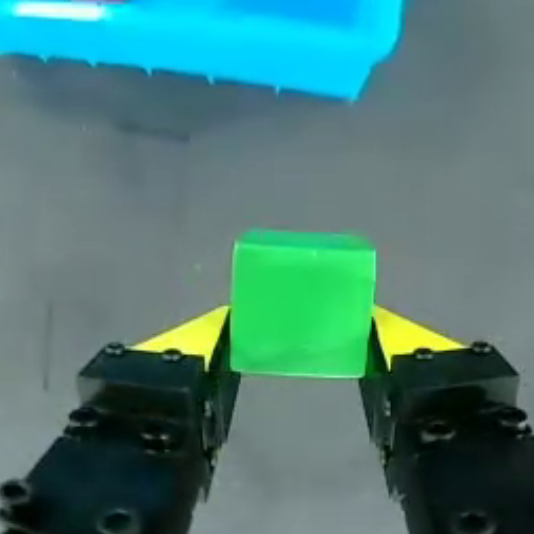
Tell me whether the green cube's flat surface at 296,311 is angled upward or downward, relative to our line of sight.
Downward.
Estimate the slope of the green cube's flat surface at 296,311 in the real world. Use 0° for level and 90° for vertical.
5°.
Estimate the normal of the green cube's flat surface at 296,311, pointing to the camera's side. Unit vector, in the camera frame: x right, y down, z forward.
[-0.04, 0.13, -0.99]
